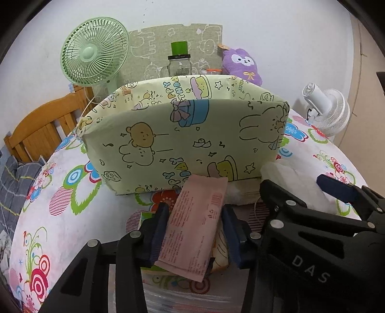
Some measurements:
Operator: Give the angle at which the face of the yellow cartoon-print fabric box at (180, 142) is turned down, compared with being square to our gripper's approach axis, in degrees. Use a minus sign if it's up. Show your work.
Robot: Normal (right, down, forward): x=0.16, y=0.64, z=-0.75
Fingers: x=0.00, y=-0.19, z=0.98
Result: 30
